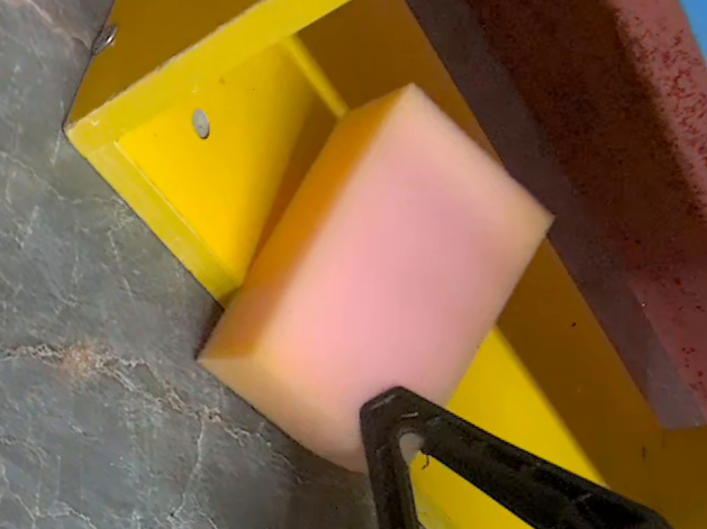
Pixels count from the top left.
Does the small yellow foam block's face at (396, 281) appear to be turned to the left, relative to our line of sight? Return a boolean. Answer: false
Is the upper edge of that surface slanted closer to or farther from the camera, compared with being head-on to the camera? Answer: farther
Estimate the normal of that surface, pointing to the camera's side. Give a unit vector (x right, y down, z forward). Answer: (0.64, -0.14, -0.76)
